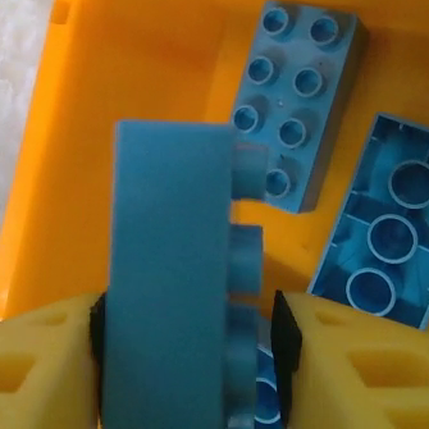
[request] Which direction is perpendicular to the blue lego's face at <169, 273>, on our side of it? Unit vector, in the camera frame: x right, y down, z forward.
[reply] [-0.01, 0.14, -0.99]
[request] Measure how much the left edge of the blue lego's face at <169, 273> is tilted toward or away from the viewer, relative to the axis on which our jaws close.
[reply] 4 degrees away
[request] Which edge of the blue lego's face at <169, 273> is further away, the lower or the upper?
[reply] lower
